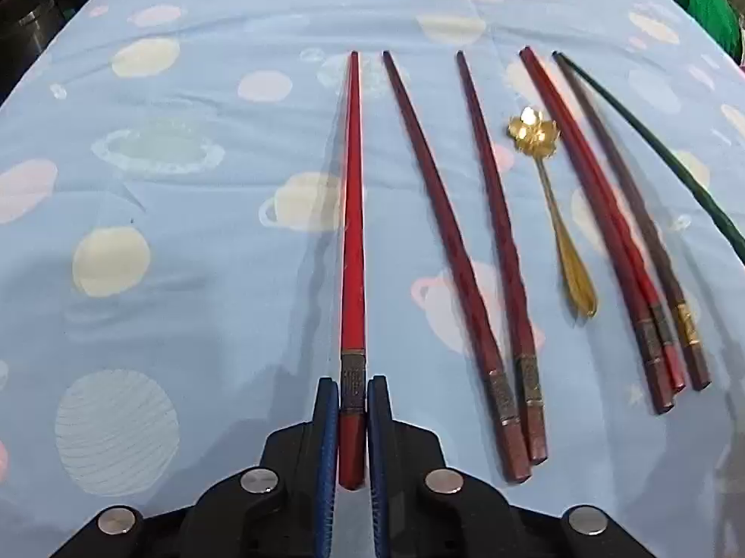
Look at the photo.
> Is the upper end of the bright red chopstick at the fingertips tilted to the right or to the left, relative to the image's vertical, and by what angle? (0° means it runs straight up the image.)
0°
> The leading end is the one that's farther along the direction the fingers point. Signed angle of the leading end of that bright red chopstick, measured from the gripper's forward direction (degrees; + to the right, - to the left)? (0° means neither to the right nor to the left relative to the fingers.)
1
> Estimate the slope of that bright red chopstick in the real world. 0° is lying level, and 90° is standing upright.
10°
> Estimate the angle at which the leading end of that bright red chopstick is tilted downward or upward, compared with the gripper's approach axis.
upward by 33°
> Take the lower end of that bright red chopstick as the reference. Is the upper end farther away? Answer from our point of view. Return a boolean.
true
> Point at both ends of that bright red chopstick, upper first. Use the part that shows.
(353,52) and (352,490)
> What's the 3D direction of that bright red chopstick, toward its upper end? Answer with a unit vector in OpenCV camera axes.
x=-0.02, y=-0.76, z=0.65
